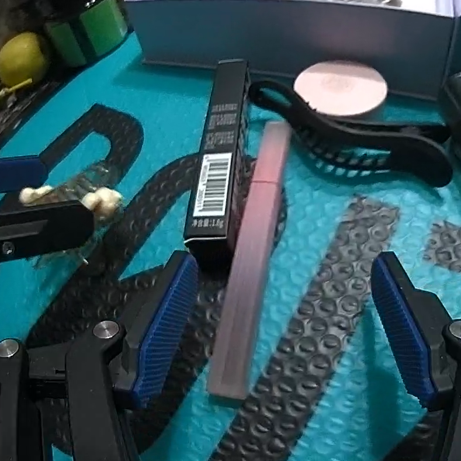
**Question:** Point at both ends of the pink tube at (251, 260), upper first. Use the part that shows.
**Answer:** (280, 120) and (223, 399)

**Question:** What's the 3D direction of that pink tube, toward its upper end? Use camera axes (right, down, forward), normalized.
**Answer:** (0.22, -0.87, 0.44)

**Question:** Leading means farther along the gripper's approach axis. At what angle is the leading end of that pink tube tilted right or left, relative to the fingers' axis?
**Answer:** 10° right

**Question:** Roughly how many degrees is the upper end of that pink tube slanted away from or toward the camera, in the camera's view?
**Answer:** 26° away

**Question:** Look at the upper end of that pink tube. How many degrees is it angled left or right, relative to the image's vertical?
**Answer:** 11° right

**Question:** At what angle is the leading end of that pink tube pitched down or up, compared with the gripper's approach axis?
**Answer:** 36° up

